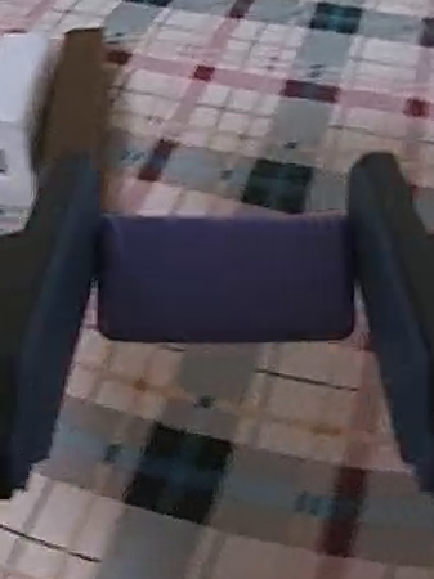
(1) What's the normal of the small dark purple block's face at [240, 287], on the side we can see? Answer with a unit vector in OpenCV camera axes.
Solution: (0.13, 0.11, -0.99)
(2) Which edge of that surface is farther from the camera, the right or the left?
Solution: the right edge
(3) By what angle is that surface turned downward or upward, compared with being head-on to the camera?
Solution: downward by 6°
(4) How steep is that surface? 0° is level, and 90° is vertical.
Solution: 44°
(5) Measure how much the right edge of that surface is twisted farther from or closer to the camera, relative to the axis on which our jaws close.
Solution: farther from the camera by 7°
